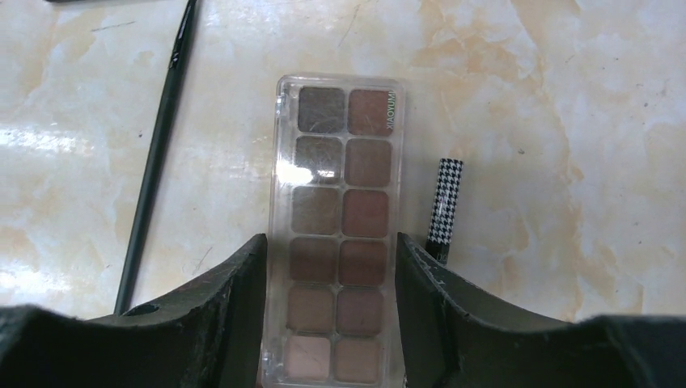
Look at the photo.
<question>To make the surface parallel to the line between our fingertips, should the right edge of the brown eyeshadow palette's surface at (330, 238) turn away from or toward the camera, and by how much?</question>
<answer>turn it away from the camera by 2°</answer>
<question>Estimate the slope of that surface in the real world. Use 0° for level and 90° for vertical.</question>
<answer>1°</answer>
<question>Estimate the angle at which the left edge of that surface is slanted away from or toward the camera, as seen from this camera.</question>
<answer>away by 4°</answer>
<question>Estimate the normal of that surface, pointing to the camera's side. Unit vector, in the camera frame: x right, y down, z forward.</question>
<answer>x=-0.03, y=0.01, z=-1.00</answer>
